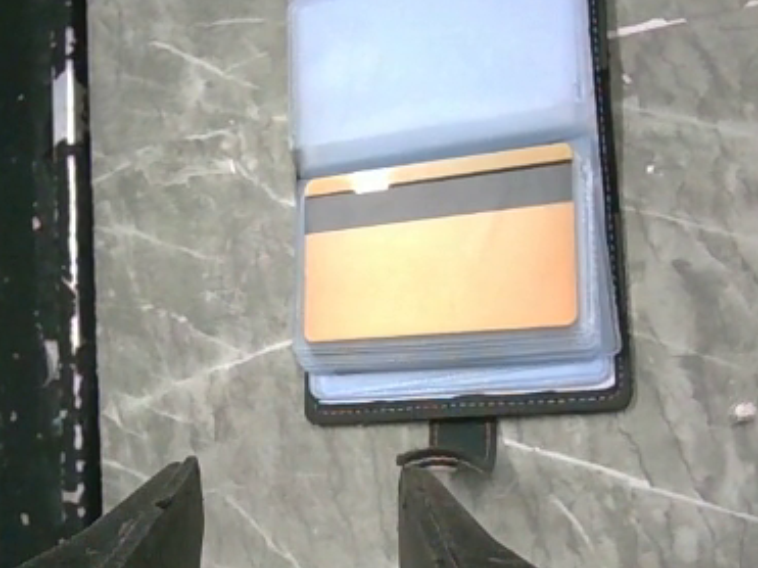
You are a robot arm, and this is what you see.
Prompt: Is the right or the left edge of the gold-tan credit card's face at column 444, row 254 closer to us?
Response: Right.

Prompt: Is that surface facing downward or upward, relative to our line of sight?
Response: Up.

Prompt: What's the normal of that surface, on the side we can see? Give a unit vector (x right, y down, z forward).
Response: x=-0.36, y=-0.21, z=-0.91

